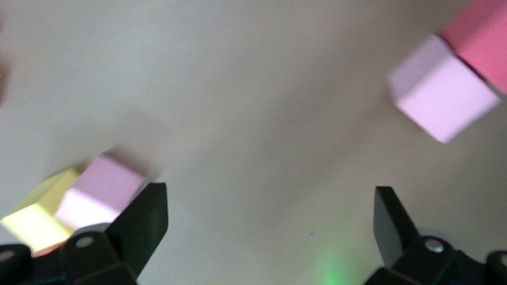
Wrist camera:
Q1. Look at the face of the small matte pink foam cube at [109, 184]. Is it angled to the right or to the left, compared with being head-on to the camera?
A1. Right

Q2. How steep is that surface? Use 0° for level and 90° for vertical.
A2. 88 deg

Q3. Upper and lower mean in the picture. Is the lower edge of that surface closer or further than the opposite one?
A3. Closer

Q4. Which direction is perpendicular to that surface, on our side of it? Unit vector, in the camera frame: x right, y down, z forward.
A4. x=0.51, y=-0.61, z=-0.61

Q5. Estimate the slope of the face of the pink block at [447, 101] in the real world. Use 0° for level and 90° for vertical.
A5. 3 deg

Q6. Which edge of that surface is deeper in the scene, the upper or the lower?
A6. Lower

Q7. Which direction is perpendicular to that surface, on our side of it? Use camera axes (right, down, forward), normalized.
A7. x=-0.20, y=0.55, z=-0.81

